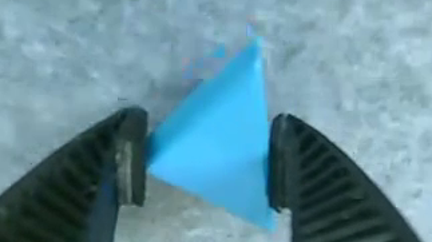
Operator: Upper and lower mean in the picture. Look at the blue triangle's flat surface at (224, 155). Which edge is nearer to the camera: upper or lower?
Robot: Upper
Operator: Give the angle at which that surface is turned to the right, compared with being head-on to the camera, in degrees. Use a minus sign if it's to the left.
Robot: 5
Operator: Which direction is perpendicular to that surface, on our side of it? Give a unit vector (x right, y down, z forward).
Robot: (0.07, 0.37, -0.93)
